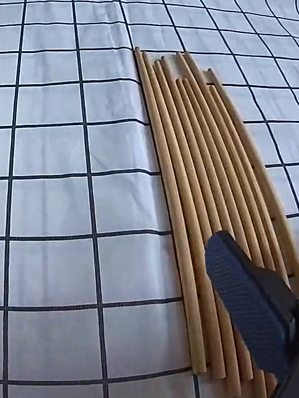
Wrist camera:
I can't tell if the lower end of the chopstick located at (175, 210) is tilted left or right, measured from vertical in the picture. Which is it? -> right
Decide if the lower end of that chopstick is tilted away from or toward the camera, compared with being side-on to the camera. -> toward
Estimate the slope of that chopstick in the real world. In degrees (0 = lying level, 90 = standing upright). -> 0°
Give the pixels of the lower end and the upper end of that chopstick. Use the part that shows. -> (198, 374) and (137, 48)
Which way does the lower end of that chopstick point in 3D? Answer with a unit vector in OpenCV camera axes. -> (0.15, 0.89, -0.43)
